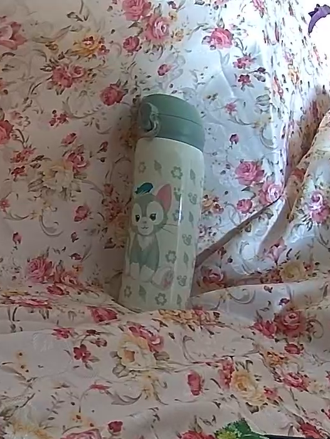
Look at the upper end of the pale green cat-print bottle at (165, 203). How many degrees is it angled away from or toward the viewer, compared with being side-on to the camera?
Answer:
away from the viewer by 7°
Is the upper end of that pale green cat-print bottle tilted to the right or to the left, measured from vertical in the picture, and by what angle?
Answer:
to the right by 5°
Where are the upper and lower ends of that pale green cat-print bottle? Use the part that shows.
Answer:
(170, 94) and (150, 312)
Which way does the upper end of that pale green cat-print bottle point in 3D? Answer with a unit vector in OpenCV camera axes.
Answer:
x=0.17, y=-0.98, z=0.08
